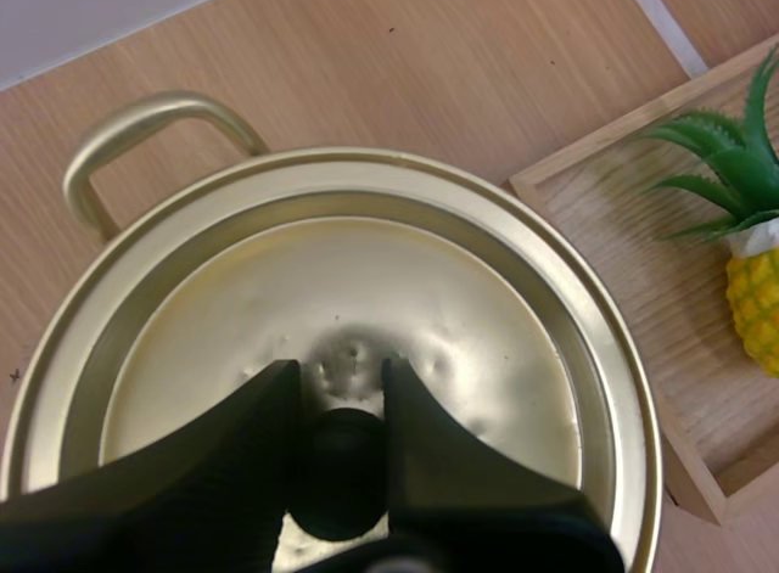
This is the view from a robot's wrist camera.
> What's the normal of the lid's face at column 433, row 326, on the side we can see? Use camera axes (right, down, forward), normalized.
(0.04, -0.15, -0.99)
